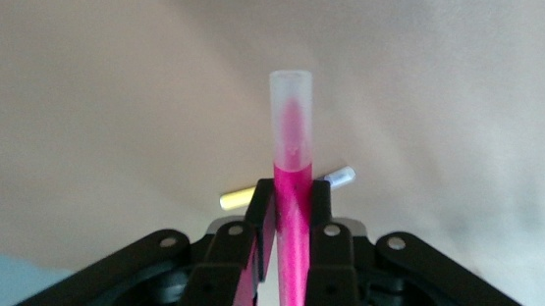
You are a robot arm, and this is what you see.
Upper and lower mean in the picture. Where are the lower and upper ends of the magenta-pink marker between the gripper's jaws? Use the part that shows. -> (293,305) and (293,70)
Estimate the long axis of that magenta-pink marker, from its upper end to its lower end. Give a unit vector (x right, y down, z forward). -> [0.02, 0.92, 0.39]
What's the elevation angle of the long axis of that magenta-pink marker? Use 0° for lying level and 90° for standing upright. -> 34°
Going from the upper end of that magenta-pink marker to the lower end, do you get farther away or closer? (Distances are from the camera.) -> farther away
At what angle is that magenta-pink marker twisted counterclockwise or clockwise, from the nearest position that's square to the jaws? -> clockwise by 2°
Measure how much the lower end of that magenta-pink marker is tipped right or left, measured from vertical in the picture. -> 0°
